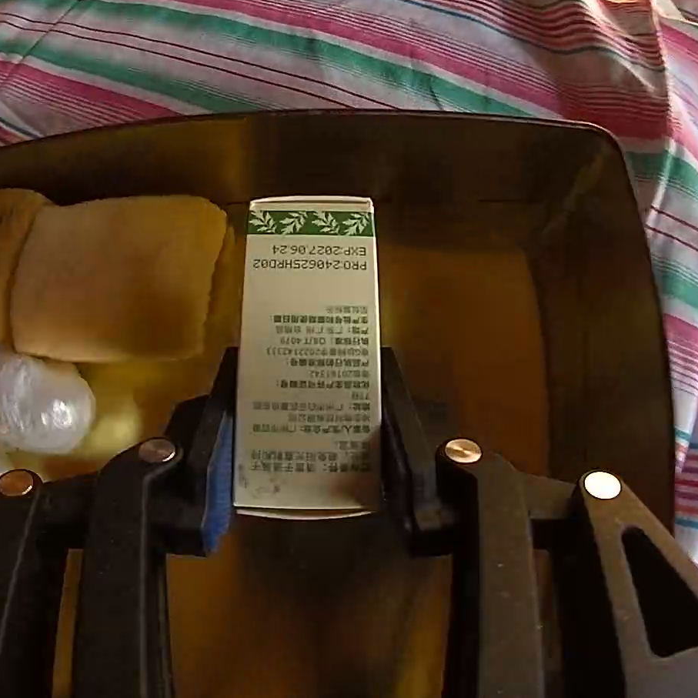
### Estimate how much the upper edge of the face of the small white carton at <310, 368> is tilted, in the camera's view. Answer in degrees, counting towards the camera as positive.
-8

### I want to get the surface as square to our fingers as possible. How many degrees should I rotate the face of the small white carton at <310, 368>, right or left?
turn it 2° right

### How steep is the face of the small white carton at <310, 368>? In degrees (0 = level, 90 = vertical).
7°

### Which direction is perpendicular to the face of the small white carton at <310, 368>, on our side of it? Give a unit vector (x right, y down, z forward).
(0.06, -0.18, -0.98)

